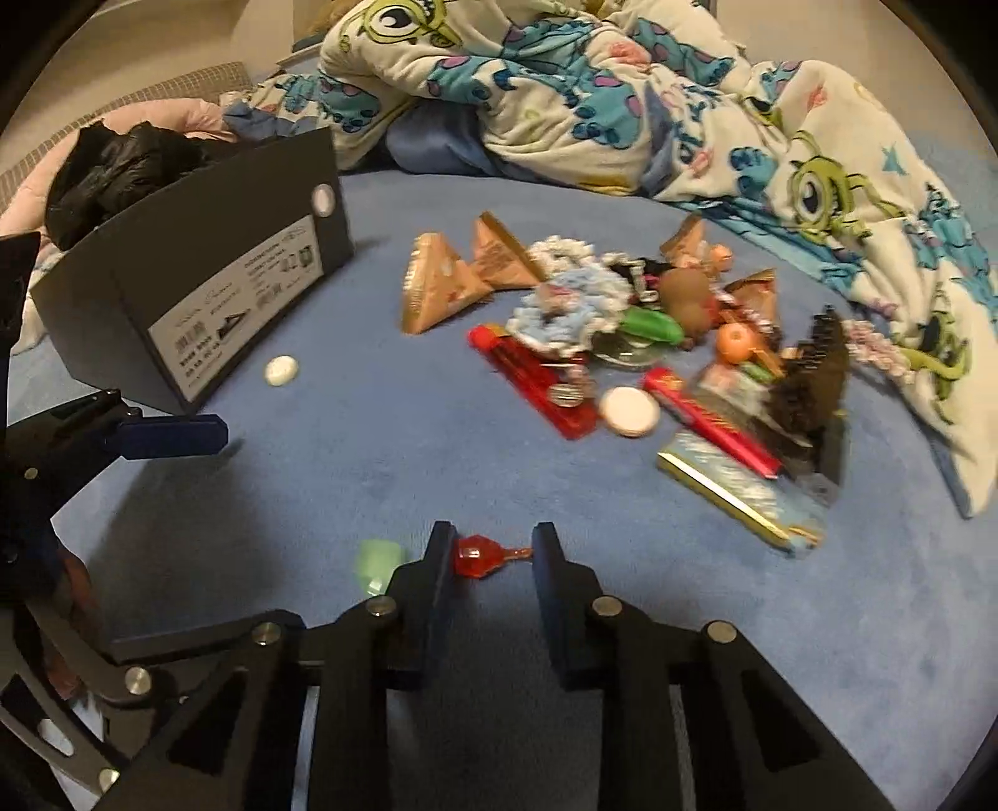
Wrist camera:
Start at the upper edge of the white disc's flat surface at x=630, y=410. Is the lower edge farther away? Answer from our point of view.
no
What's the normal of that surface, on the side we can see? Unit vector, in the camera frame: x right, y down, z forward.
x=-0.08, y=-0.63, z=-0.77
